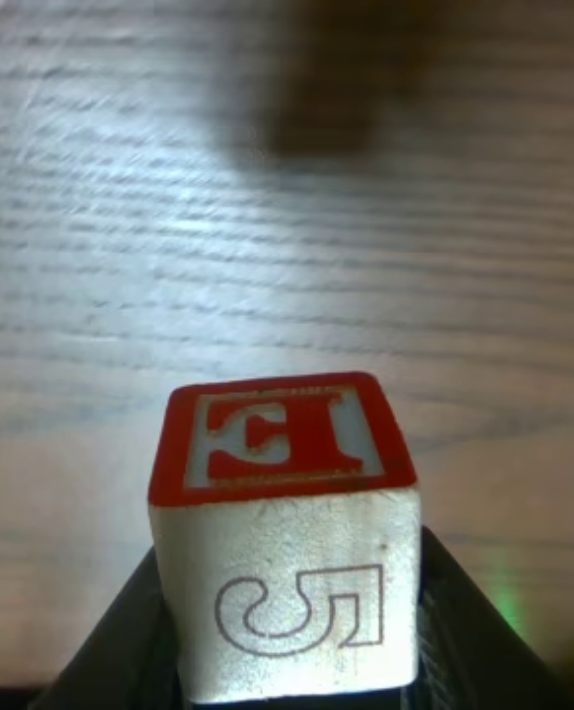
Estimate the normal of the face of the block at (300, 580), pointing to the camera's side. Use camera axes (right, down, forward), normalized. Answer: (0.05, 0.31, -0.95)
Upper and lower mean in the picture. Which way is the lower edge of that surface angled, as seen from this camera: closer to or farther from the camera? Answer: Farther from the camera
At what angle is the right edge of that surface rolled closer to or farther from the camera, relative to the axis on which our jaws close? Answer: 2° farther from the camera
